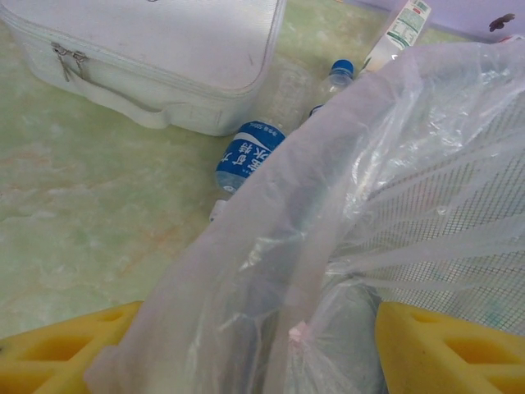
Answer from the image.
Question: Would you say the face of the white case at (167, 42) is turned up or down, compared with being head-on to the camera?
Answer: Up

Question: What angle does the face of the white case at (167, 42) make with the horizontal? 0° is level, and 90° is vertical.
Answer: 0°

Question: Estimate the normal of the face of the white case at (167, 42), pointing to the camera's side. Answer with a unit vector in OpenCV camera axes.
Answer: x=0.29, y=-0.32, z=-0.90

